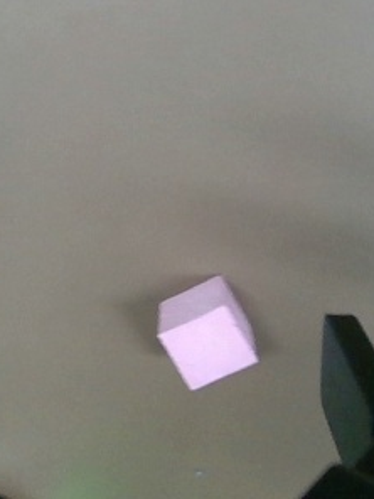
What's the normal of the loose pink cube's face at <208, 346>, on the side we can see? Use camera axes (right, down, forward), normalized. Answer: [0.00, 0.38, -0.93]
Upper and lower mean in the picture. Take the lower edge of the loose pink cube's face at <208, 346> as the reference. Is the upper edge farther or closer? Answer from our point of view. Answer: Closer.
